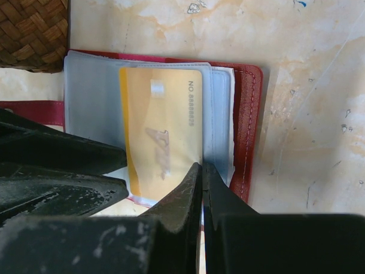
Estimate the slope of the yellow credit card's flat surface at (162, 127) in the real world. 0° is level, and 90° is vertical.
7°
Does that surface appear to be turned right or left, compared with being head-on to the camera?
left
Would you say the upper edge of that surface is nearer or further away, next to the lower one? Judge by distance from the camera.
nearer
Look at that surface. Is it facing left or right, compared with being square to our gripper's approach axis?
left
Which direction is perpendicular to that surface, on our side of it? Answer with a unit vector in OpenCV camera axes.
x=-0.47, y=0.28, z=-0.84
